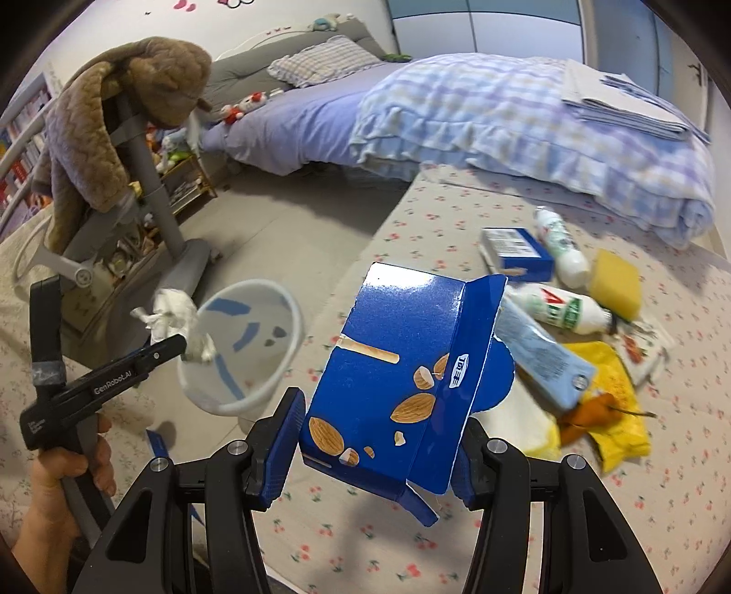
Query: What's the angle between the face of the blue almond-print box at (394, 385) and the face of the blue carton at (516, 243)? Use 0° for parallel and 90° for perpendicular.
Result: 27°
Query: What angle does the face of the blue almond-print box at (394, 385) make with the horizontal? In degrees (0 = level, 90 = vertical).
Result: 8°
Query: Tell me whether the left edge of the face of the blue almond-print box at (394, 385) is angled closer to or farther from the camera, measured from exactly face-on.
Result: farther
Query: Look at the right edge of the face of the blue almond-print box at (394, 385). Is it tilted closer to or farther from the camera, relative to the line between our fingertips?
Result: closer
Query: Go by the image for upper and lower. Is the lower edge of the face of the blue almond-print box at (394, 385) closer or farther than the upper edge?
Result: closer
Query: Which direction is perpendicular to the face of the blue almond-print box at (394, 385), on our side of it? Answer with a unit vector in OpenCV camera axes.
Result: x=-0.26, y=-0.50, z=-0.82
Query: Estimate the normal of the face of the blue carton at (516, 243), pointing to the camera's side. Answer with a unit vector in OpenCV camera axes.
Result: x=-0.14, y=-0.84, z=-0.52
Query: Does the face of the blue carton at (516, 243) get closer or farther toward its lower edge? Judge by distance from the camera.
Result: closer
